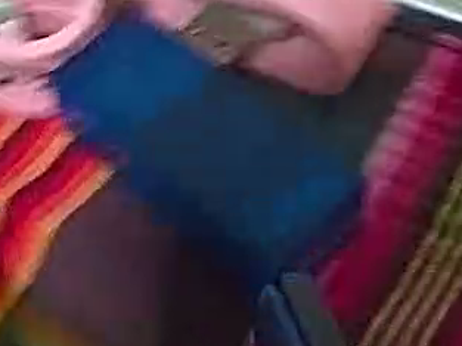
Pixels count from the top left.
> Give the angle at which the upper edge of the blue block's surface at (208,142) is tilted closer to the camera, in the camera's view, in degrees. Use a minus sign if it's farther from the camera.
-31
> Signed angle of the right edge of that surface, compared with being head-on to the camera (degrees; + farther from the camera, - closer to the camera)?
-6
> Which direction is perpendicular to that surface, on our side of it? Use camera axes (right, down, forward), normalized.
[-0.07, -0.49, -0.87]
